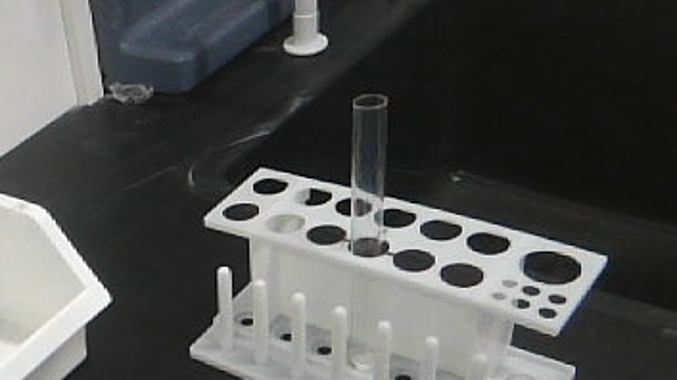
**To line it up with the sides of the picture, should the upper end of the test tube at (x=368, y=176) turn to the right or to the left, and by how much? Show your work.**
Ends: upper (x=369, y=94); lower (x=366, y=256)
Result: turn it to the left by 1 degree

